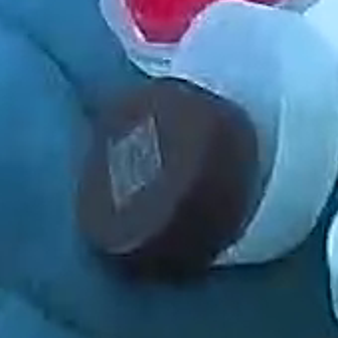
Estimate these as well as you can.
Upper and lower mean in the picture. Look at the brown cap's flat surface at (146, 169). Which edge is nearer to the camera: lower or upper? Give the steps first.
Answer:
Normal (right, down, forward): x=-0.65, y=-0.41, z=-0.64
Result: the lower edge
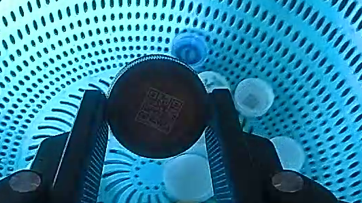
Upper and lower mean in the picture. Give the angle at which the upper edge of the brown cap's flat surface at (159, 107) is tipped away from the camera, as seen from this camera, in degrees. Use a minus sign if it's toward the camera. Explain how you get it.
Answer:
Normal (right, down, forward): x=0.08, y=-0.06, z=-0.99
Result: 3
